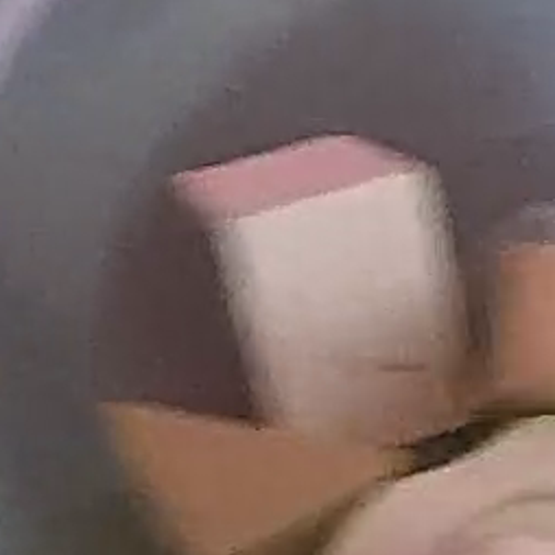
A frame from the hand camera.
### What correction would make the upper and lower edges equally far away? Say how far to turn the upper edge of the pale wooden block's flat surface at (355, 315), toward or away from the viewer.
Turn it 5 degrees away from the viewer.

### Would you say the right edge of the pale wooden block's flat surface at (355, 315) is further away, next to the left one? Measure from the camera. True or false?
True.

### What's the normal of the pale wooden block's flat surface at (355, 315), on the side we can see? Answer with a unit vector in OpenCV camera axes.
(0.20, 0.07, -0.98)

